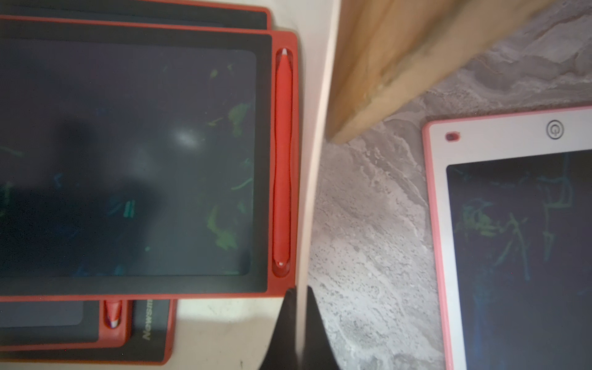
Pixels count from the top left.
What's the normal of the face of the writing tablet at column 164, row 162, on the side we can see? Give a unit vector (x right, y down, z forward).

x=0.14, y=-0.02, z=-0.99

